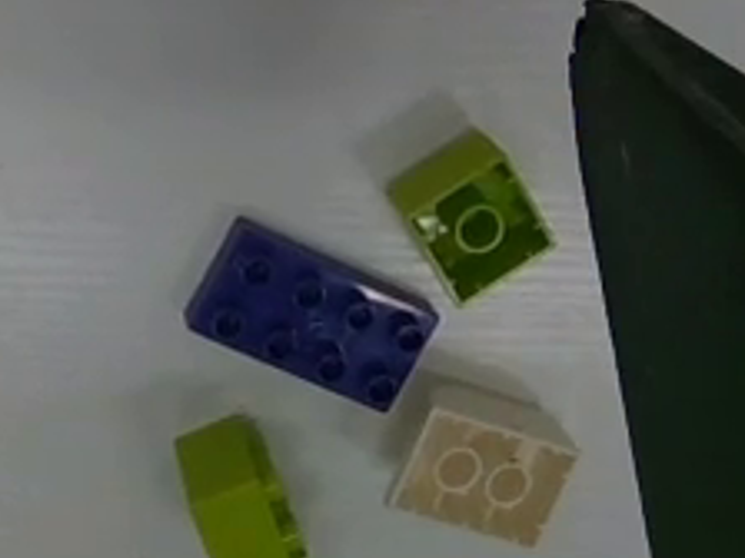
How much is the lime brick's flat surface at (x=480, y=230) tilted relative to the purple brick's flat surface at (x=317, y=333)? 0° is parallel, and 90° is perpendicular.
5 deg
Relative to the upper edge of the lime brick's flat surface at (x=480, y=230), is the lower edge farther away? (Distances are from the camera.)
yes
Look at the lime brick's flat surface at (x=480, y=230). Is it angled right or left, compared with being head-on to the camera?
right
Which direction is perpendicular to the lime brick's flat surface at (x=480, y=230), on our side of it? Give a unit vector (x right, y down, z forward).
[0.17, 0.35, -0.92]
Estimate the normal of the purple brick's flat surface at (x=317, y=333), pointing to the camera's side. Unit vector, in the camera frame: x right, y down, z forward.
[0.26, 0.39, -0.89]
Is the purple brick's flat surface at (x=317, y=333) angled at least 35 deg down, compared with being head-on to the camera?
no
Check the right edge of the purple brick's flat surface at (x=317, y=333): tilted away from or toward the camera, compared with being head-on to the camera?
away
